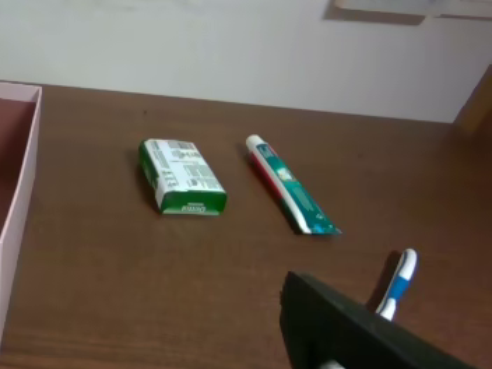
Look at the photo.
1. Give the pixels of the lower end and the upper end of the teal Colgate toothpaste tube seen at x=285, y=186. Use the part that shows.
x=325, y=239 and x=249, y=136
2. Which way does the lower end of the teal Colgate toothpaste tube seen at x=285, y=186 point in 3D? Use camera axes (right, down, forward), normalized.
x=0.37, y=0.64, z=-0.68
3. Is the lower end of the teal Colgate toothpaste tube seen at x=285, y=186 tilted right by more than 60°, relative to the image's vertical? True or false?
false
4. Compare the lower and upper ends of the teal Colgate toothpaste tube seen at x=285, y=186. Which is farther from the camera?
upper
